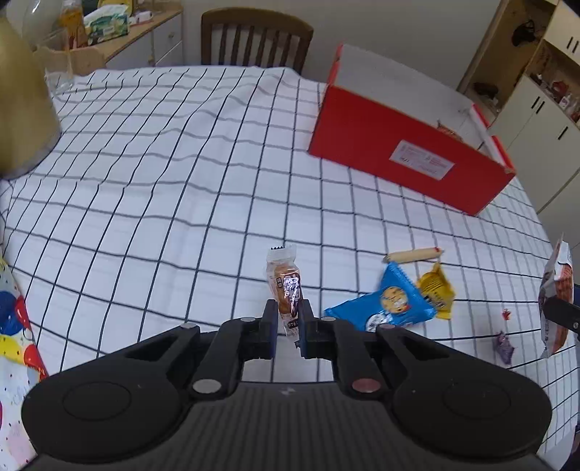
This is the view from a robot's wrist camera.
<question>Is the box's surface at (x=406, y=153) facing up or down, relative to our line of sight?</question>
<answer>down</answer>
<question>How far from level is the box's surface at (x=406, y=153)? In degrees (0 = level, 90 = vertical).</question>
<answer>86°</answer>
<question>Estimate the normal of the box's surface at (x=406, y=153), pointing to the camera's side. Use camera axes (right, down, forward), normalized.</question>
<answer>x=-0.23, y=0.84, z=-0.50</answer>
